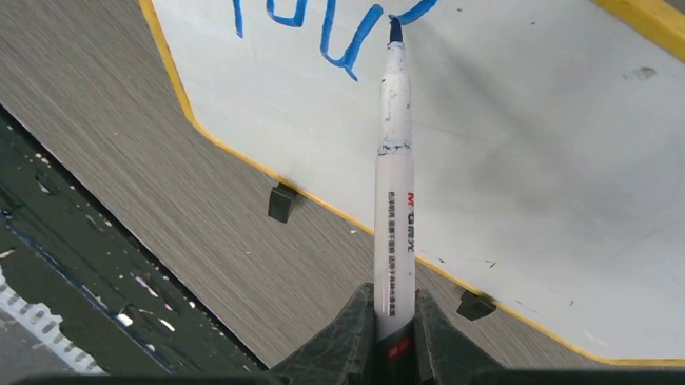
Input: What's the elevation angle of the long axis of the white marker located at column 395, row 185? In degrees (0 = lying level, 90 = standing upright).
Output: 22°
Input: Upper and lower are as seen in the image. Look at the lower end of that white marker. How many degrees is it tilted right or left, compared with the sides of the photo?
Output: 0°
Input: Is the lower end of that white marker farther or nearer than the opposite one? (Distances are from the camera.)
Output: Nearer
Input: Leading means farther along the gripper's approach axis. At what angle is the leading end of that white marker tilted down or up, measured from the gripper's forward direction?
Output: Up by 38°
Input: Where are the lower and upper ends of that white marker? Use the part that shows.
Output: column 395, row 339 and column 395, row 19
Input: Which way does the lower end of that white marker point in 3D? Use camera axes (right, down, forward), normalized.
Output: (-0.01, 0.99, -0.14)
